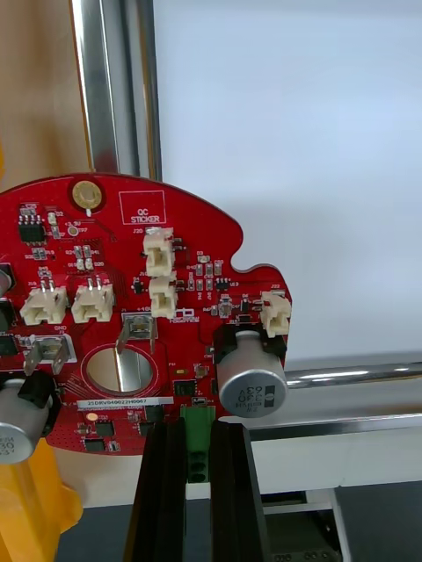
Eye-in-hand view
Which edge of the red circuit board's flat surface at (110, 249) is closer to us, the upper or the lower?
The upper edge.

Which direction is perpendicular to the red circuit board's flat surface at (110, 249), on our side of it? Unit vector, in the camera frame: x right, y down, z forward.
x=0.08, y=0.44, z=-0.89

